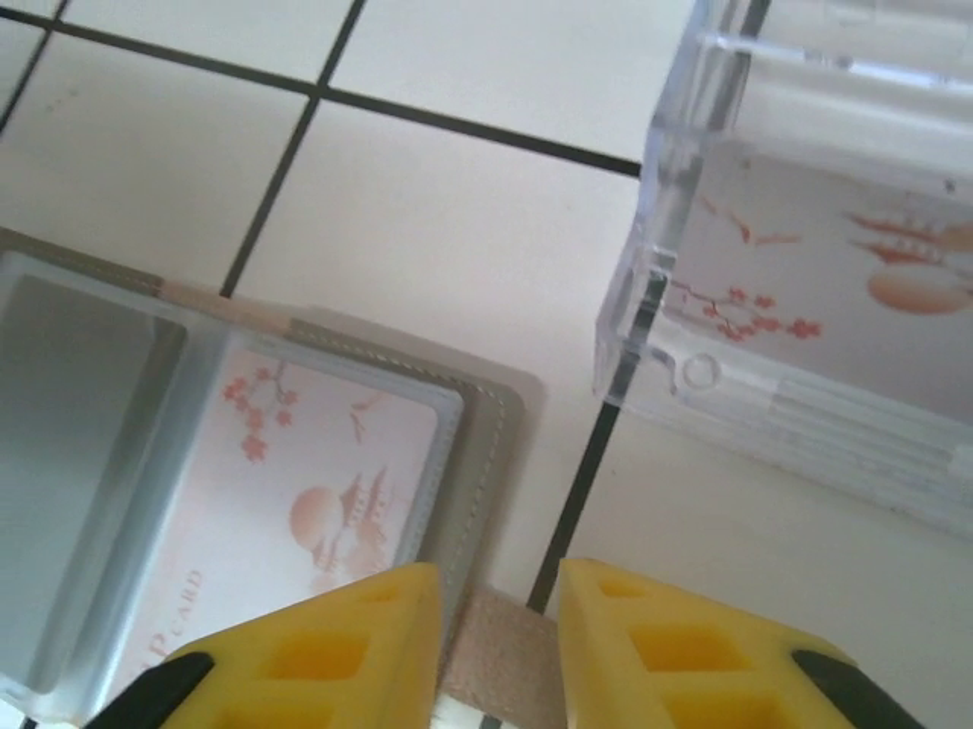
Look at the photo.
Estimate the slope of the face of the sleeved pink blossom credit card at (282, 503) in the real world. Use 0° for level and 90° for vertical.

15 degrees

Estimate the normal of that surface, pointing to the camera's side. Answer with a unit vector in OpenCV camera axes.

x=0.03, y=-0.26, z=-0.97

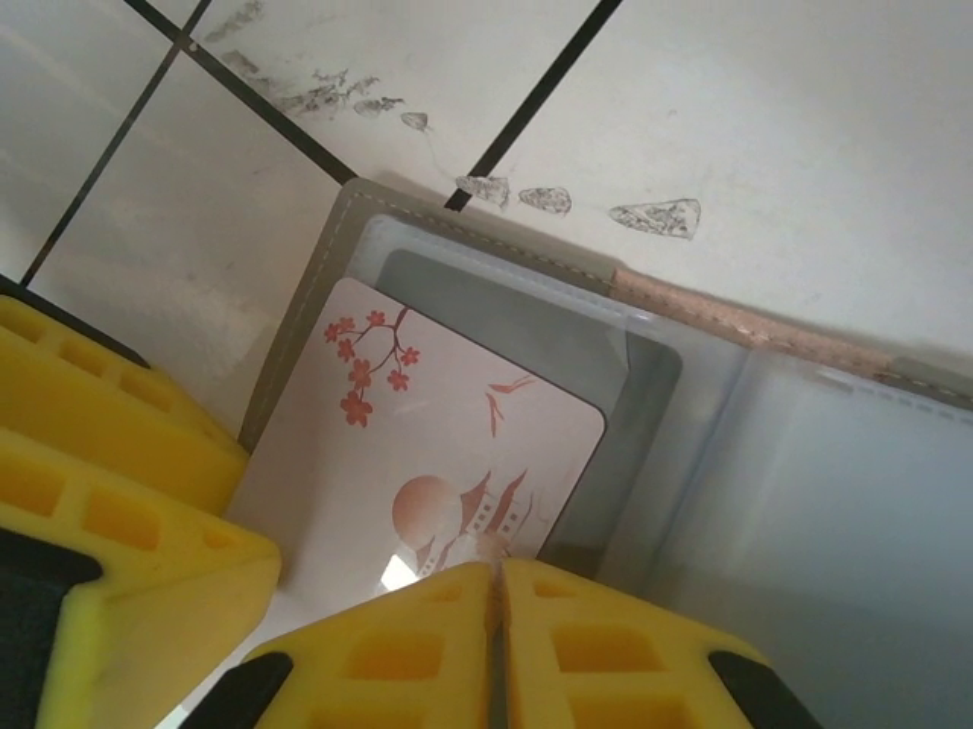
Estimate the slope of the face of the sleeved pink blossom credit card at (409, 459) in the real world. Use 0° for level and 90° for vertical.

3 degrees

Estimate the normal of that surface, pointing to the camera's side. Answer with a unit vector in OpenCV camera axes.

x=-0.33, y=-0.14, z=-0.93

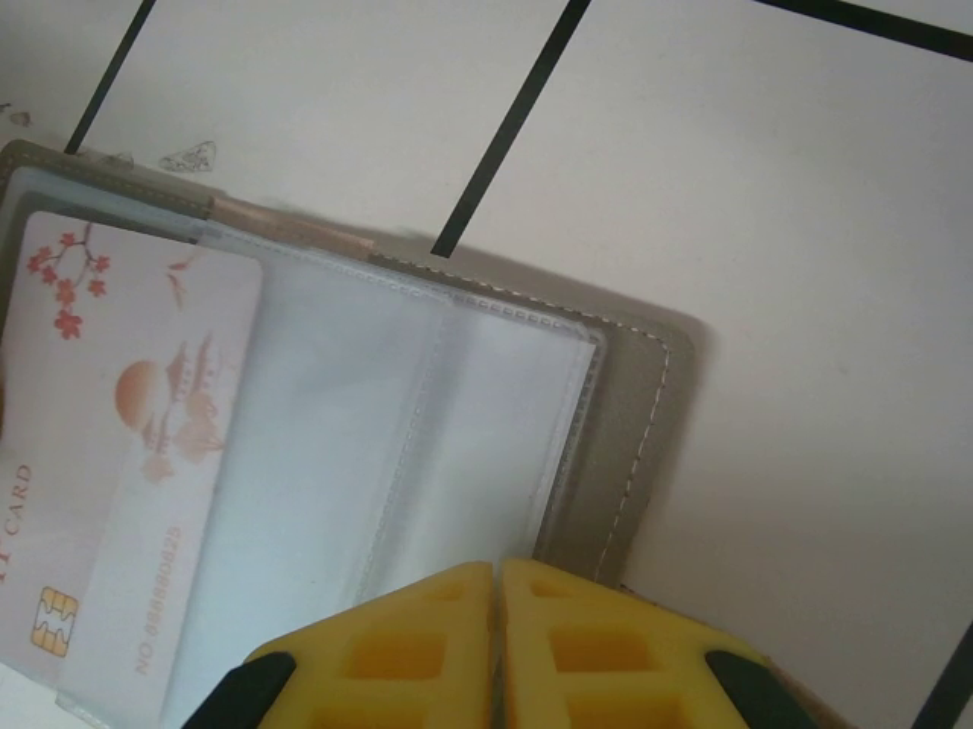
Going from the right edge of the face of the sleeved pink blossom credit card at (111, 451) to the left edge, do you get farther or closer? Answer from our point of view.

farther

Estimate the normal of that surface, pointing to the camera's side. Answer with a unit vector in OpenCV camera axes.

x=-0.22, y=-0.08, z=-0.97

